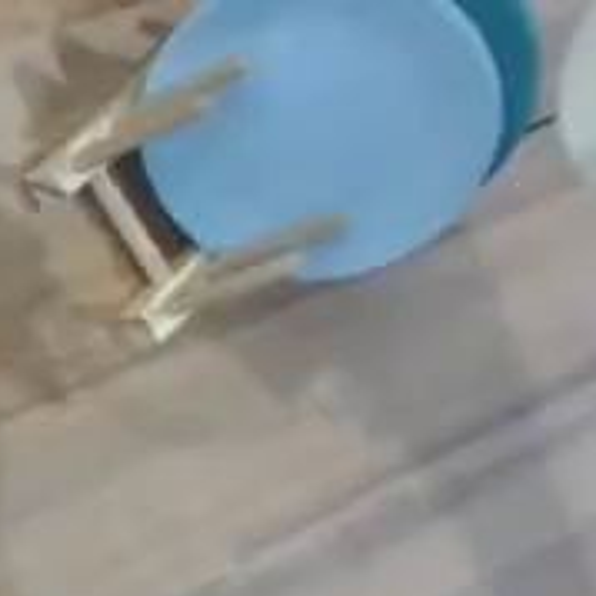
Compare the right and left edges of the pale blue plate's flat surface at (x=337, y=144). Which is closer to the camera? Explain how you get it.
Normal (right, down, forward): [-0.36, 0.45, -0.82]
Result: Right.
